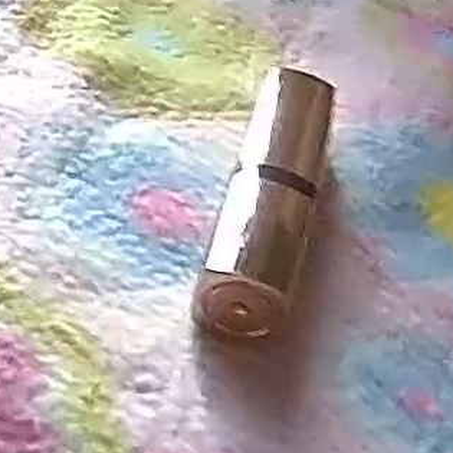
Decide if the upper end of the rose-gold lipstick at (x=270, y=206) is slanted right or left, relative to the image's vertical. Right
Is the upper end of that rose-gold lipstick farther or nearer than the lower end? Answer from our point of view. Farther
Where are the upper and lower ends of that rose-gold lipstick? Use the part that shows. (x=303, y=70) and (x=234, y=342)
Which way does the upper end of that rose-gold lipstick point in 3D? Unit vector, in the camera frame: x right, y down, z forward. x=0.21, y=-0.72, z=0.66
